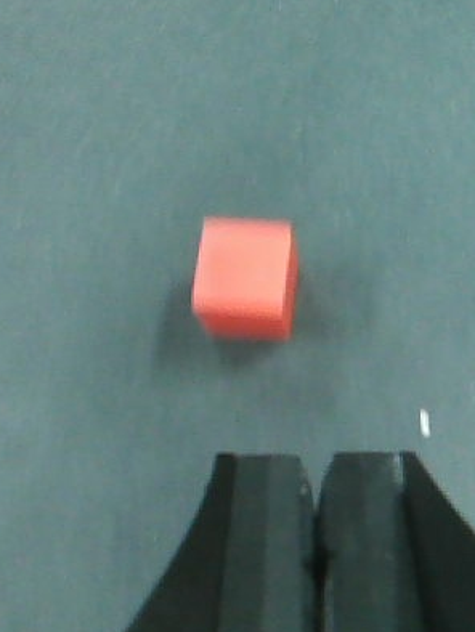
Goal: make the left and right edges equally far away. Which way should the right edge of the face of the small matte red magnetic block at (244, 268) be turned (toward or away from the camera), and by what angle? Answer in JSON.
{"turn": "away", "degrees": 7}
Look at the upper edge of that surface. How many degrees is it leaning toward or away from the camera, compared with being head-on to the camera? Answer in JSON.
{"direction": "away", "degrees": 25}
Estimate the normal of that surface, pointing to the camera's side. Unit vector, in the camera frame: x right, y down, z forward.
[-0.12, -0.37, -0.92]
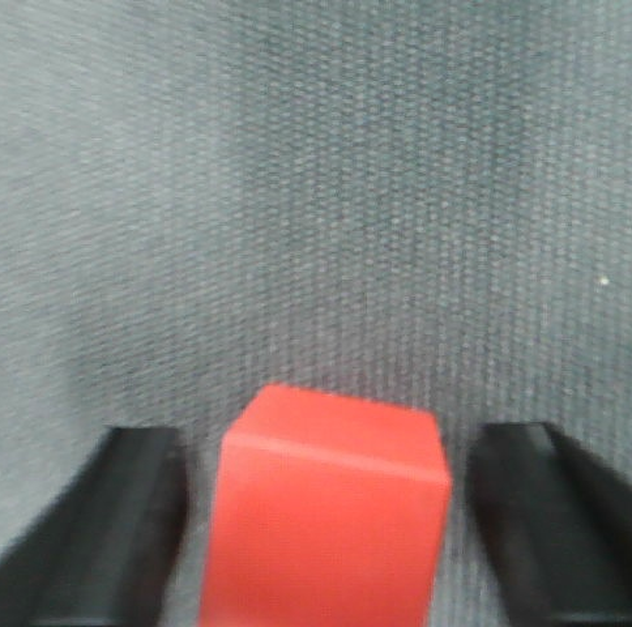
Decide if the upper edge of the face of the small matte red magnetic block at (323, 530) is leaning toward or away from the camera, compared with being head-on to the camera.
Toward.
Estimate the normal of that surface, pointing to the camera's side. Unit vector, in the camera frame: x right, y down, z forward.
[-0.12, 0.10, -0.99]
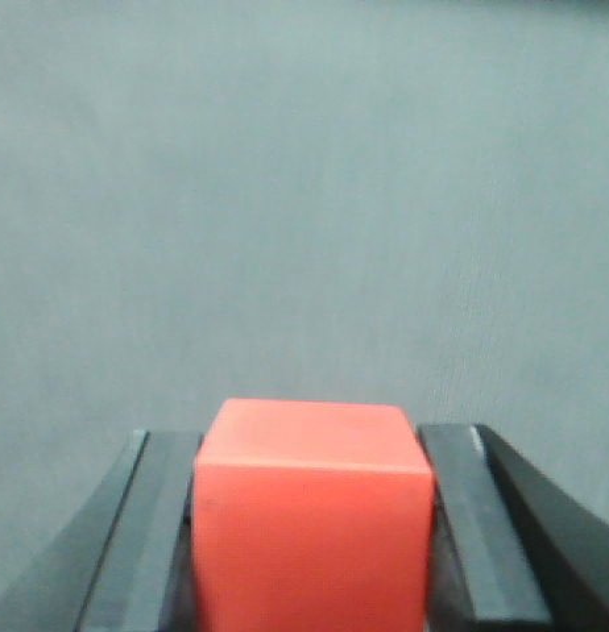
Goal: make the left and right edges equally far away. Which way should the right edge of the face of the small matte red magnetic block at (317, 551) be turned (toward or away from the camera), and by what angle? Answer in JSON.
{"turn": "toward", "degrees": 2}
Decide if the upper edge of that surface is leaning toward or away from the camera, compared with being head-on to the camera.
Toward.
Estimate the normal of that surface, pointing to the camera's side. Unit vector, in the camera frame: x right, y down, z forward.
[0.01, 0.13, -0.99]
